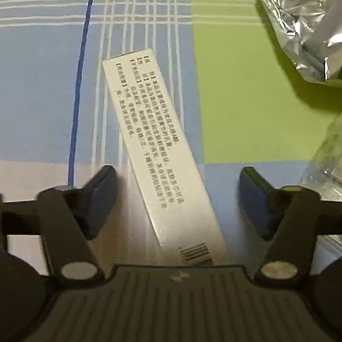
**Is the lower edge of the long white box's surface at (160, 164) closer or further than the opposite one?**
closer

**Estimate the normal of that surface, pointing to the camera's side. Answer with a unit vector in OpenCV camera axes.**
[0.03, -0.25, -0.97]

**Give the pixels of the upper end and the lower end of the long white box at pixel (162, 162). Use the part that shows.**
(126, 52) and (200, 270)

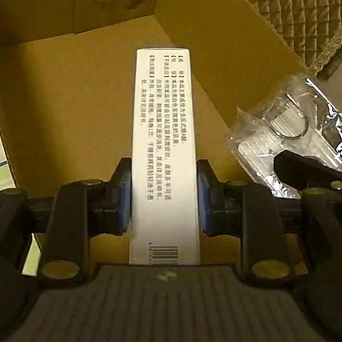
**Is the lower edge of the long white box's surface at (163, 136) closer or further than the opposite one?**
closer

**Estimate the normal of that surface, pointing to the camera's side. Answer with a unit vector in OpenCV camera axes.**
[-0.02, -0.37, -0.93]

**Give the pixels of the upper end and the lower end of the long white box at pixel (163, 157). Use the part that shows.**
(162, 48) and (164, 265)

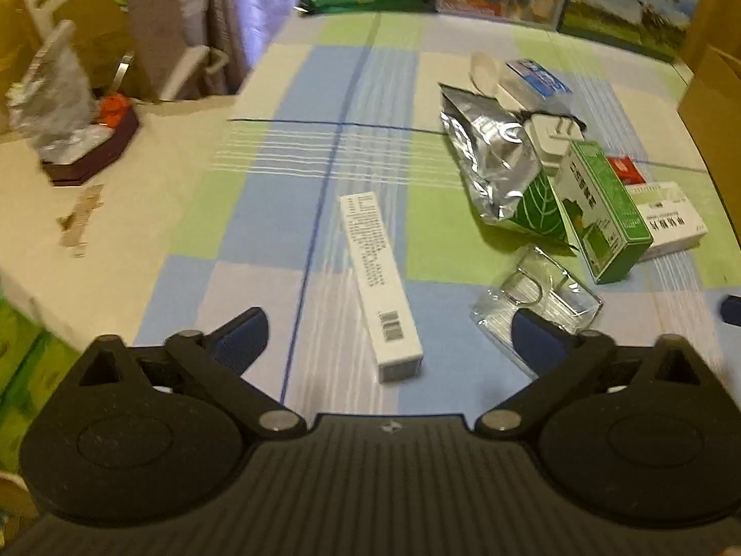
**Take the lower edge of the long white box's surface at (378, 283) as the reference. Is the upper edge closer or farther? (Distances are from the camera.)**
farther

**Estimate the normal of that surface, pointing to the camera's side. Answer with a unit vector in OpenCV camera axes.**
[-0.01, -0.49, -0.87]

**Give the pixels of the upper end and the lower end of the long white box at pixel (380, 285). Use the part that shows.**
(356, 192) and (406, 378)

